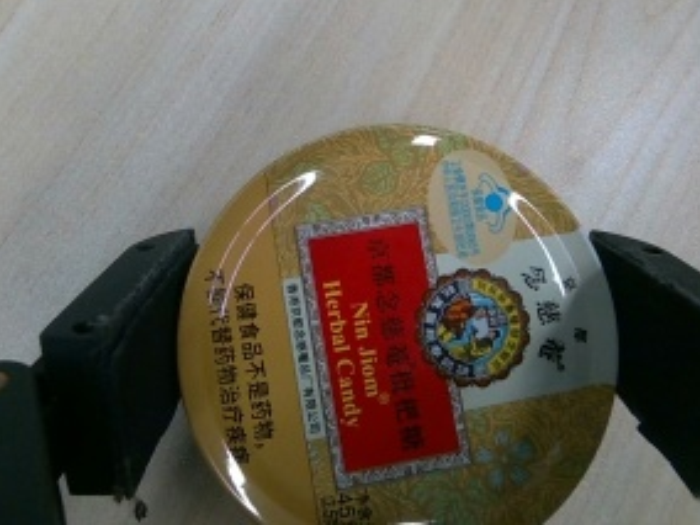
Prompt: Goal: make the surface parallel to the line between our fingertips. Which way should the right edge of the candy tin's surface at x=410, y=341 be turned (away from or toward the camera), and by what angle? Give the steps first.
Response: Normal (right, down, forward): [0.07, -0.08, -0.99]
Line between the fingertips: [1.00, 0.00, 0.01]
Result: Turn it 3 degrees toward the camera.

